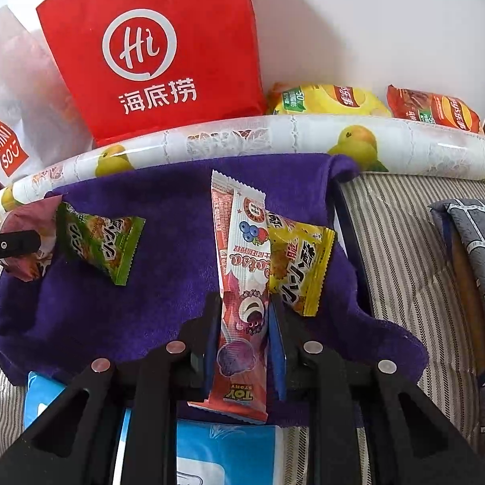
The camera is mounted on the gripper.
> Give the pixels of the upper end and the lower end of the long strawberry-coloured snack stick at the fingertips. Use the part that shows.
240,170 and 241,423
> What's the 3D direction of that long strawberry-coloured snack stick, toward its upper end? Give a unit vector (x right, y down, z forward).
[-0.01, -0.95, 0.30]
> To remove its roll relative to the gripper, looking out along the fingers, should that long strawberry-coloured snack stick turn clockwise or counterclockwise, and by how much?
turn it CW by 1°
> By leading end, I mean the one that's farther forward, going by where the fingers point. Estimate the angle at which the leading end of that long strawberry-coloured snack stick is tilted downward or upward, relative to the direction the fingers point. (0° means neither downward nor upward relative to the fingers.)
up by 56°
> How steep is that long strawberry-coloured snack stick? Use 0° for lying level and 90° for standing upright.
17°
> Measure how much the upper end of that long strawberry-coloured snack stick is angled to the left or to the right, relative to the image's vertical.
0°
